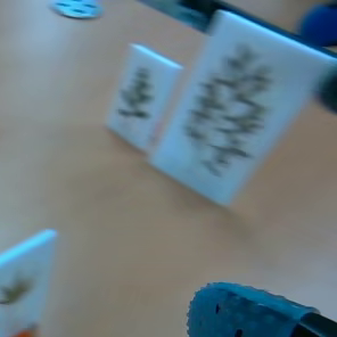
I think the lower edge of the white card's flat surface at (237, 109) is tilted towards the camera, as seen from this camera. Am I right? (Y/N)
N

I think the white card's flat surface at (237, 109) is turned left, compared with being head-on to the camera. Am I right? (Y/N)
Y

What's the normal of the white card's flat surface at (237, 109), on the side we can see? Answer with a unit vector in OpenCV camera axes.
[-0.47, 0.39, -0.79]

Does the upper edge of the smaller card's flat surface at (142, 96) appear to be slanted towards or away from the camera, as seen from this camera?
Towards.

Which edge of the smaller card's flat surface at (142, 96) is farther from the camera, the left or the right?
Left.

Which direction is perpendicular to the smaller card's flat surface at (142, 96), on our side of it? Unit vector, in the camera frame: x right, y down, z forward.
[-0.51, 0.33, -0.80]

